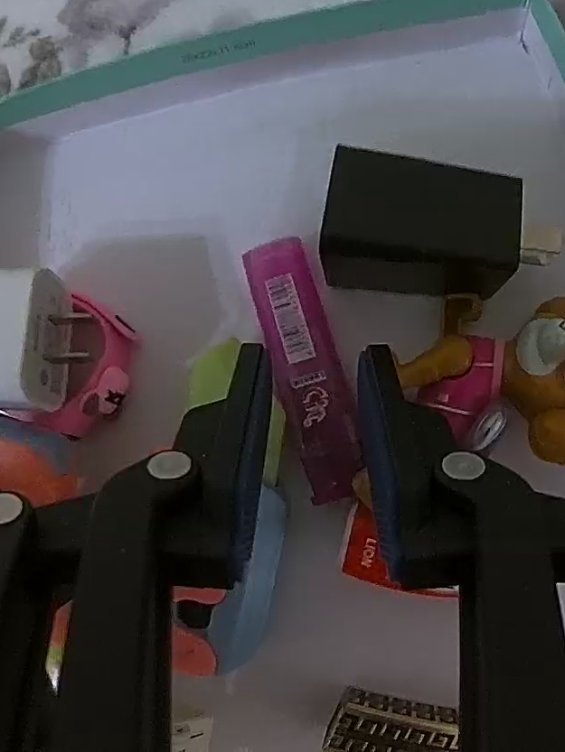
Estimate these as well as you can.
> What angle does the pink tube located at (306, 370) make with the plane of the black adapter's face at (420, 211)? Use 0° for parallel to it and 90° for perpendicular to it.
6 degrees.
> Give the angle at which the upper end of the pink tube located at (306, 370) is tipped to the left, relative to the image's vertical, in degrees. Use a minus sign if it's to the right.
15
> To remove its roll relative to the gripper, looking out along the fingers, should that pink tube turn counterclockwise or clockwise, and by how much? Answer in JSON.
{"turn": "CW", "degrees": 19}
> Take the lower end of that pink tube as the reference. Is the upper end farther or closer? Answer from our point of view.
Farther.
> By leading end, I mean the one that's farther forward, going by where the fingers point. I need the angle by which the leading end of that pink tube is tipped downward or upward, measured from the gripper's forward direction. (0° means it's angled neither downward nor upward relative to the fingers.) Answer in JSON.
{"direction": "up", "degrees": 51}
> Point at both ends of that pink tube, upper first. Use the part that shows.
(272, 241) and (342, 499)
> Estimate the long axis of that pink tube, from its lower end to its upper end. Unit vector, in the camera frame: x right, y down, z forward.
[-0.24, -0.96, 0.14]
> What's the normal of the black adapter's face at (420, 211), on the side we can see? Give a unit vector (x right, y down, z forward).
[-0.14, 0.00, -0.99]
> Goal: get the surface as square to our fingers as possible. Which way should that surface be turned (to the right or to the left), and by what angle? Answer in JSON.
{"turn": "right", "degrees": 6}
